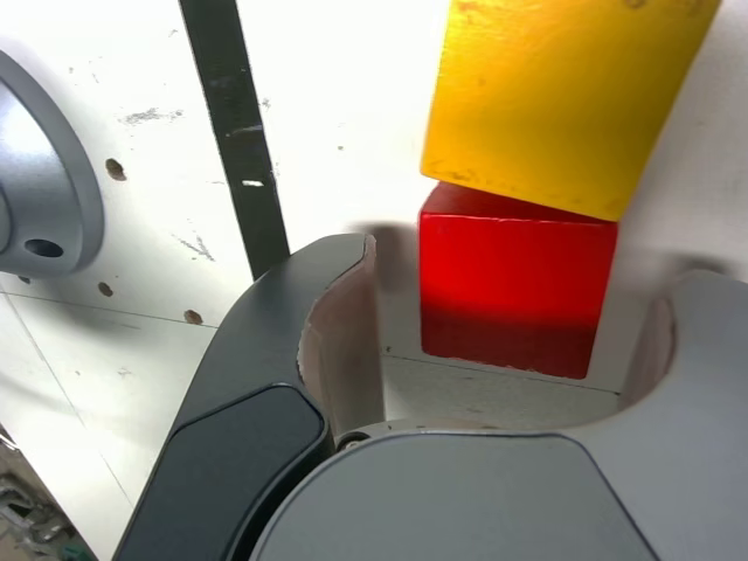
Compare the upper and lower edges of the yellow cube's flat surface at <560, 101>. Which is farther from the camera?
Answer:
lower
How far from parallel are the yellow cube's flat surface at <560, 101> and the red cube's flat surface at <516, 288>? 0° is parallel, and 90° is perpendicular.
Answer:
0°
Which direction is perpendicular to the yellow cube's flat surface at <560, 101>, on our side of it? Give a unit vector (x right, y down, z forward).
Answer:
(-0.32, 0.49, -0.81)
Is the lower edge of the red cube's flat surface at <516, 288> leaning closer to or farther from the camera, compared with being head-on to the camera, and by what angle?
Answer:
31° farther
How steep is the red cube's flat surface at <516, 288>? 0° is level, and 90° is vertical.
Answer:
1°
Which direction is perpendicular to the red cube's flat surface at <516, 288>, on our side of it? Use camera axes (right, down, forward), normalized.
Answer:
(-0.33, 0.49, -0.81)
